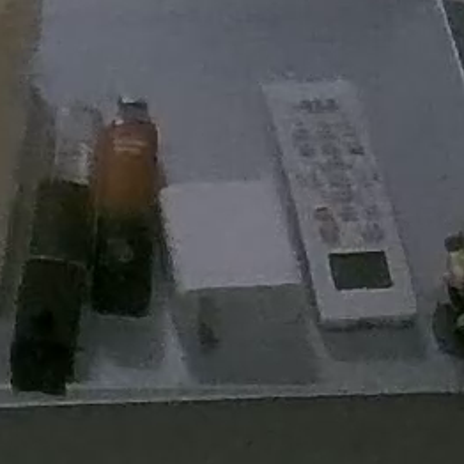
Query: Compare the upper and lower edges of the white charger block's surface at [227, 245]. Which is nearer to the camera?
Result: lower
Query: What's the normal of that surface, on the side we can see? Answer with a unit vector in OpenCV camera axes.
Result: [0.10, -0.62, -0.78]
